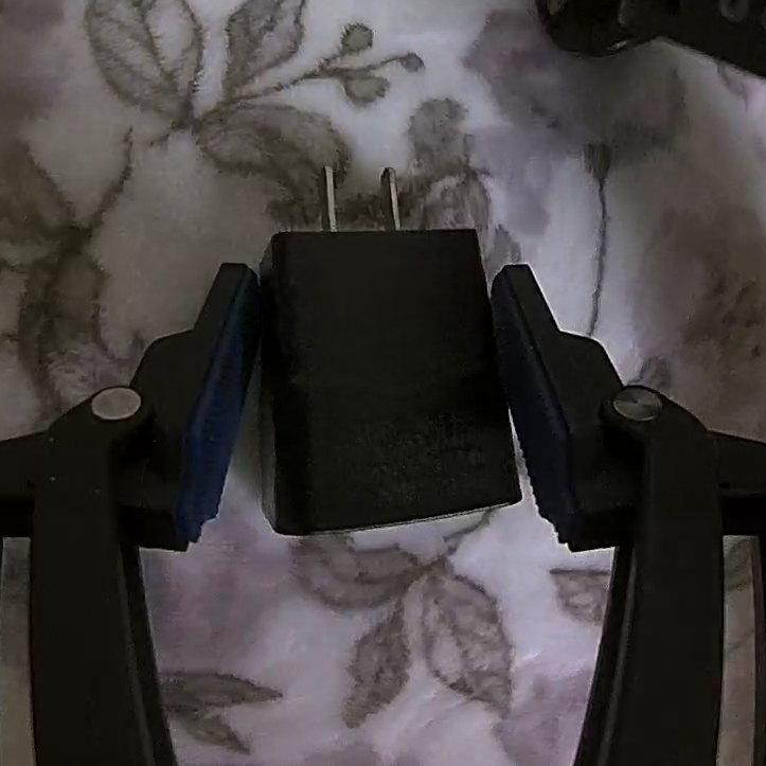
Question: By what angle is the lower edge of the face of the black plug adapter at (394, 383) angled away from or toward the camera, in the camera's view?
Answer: toward by 3°

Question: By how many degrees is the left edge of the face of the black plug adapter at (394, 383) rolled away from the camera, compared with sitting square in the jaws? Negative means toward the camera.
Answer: -9

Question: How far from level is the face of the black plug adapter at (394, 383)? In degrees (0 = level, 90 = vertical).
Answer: 5°

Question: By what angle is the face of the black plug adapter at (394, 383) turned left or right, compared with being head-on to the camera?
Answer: right by 12°

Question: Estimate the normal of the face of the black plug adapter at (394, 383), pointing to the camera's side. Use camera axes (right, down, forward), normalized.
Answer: [0.19, -0.05, -0.98]

